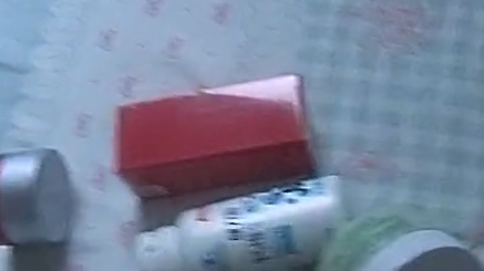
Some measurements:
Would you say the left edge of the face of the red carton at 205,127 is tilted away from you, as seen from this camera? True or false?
True.
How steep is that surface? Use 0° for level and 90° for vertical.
4 degrees.
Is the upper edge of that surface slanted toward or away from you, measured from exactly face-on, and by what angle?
Away by 26 degrees.
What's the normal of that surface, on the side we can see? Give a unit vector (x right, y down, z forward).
[-0.20, -0.42, -0.89]
